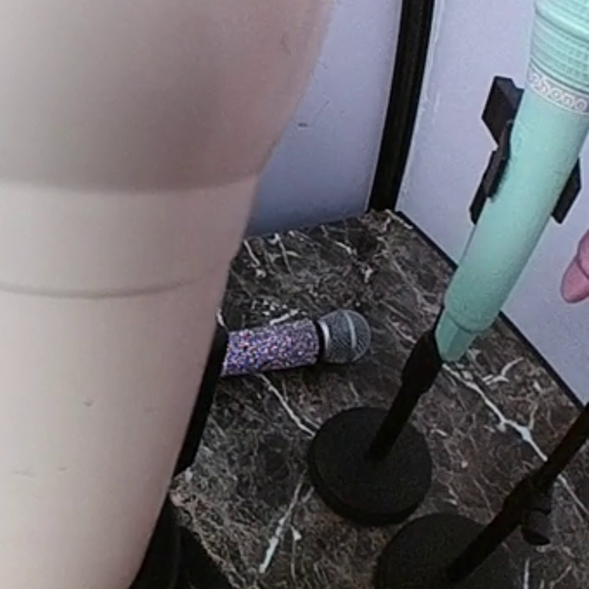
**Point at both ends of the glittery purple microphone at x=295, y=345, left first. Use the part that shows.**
x=220, y=356 and x=370, y=332

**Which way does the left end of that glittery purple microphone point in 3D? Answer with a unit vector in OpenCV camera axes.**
(-0.95, 0.14, -0.26)

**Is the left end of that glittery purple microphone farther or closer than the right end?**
closer

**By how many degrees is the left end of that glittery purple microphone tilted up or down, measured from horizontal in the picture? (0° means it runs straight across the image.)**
9 deg down

